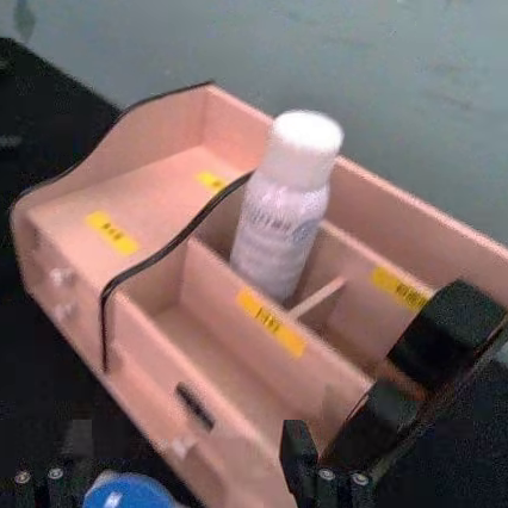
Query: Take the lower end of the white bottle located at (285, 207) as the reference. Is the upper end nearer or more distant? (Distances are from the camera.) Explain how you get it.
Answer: Ends: upper (315, 112); lower (257, 295)
Axis, lower to upper (right, down, forward): (0.22, -0.79, -0.57)
Result: nearer
